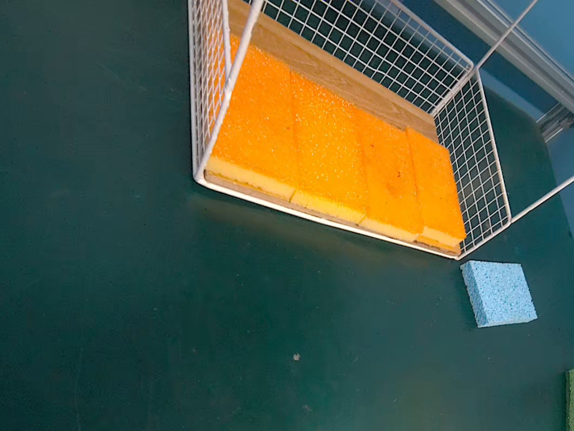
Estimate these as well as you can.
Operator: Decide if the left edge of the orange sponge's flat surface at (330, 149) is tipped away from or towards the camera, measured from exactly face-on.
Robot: towards
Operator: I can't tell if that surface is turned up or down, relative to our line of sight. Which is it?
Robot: up
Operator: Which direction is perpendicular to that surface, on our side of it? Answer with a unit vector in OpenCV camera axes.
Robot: (0.41, -0.53, -0.74)
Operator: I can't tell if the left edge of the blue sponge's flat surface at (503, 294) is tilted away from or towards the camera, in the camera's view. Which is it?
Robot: towards
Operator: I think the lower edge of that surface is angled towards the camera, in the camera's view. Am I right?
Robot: yes
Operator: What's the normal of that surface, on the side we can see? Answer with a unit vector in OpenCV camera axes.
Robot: (0.42, -0.53, -0.74)
